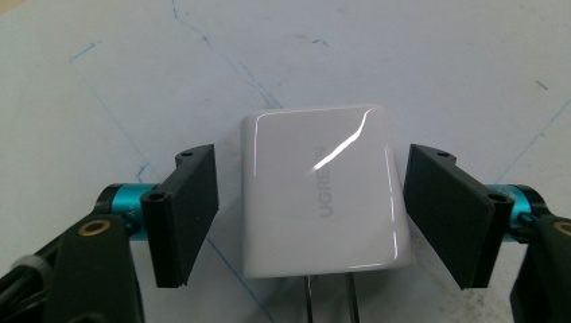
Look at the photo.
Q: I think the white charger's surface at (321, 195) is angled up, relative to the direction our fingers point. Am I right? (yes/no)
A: yes
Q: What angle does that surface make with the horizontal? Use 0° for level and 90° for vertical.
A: 3°
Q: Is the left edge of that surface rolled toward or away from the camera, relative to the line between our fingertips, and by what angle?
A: 3° away
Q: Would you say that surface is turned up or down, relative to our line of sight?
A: up
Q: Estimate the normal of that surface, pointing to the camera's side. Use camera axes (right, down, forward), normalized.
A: [-0.06, -0.36, -0.93]
